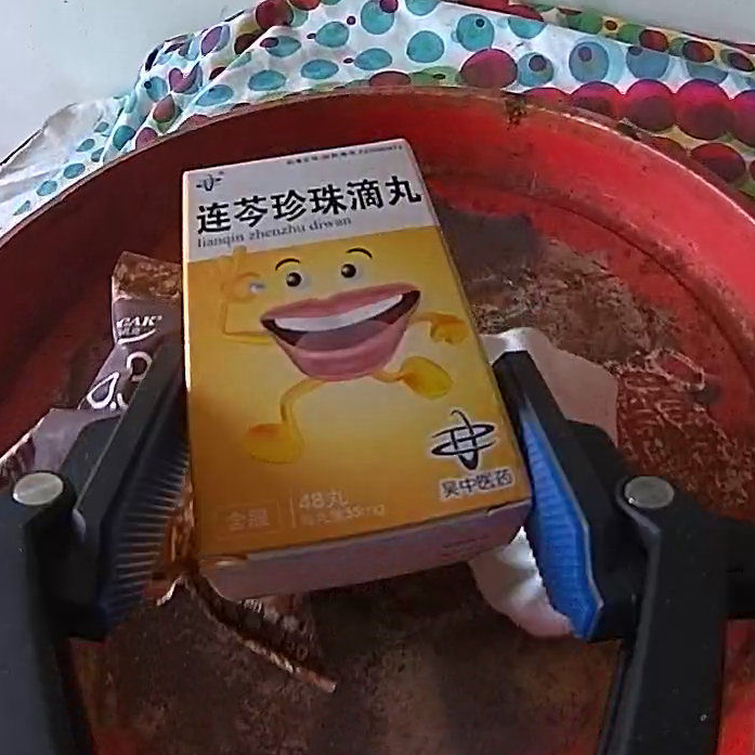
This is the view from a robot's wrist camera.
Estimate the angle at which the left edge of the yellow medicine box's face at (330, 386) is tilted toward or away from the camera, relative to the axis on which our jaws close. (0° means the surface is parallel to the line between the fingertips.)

Away by 4°

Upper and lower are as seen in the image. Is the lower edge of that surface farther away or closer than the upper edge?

Closer

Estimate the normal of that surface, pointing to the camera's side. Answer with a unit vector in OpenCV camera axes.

[-0.02, -0.47, -0.88]

